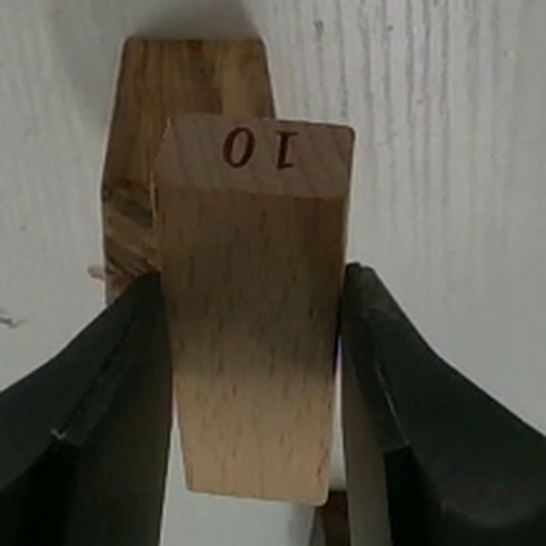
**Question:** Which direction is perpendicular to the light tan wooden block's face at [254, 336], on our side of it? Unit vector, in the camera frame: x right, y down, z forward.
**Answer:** x=-0.11, y=0.66, z=-0.74

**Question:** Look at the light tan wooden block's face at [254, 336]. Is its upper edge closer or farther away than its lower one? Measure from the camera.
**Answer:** Closer.

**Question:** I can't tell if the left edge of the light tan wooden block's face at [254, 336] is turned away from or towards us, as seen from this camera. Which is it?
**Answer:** Away from us.

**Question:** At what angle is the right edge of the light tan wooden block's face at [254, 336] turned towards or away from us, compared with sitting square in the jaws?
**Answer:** Towards us by 6°.

